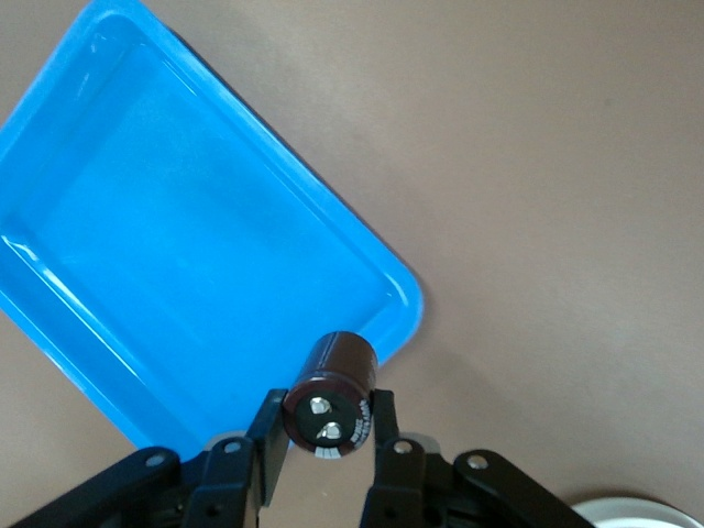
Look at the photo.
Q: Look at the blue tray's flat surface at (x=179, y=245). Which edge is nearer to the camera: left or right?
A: the right edge
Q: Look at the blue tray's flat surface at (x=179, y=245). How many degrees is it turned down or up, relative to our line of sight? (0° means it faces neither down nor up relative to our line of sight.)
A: 7° down
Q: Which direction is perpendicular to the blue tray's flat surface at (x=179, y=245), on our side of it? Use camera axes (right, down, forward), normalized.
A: (-0.15, 0.13, -0.98)
